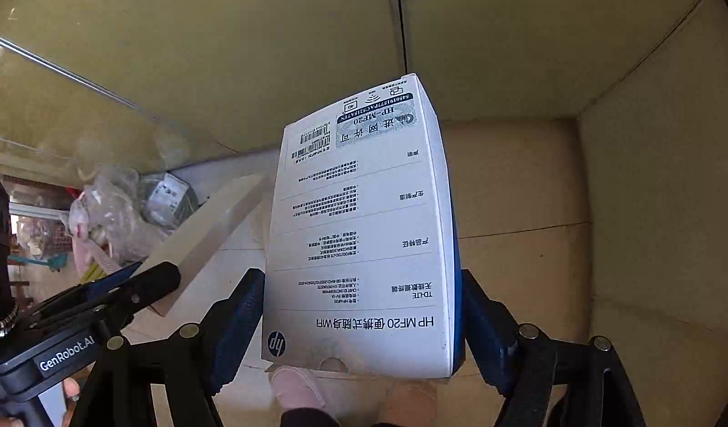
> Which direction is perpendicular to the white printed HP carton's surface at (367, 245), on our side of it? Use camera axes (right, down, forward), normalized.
(-0.46, -0.29, -0.84)
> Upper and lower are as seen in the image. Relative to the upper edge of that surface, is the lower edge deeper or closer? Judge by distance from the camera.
Closer.
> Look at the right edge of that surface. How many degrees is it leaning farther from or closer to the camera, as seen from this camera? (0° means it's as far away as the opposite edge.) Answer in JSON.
{"direction": "closer", "degrees": 28}
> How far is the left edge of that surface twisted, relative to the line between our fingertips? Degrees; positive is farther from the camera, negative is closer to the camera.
29
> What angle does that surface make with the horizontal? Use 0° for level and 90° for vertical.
25°.
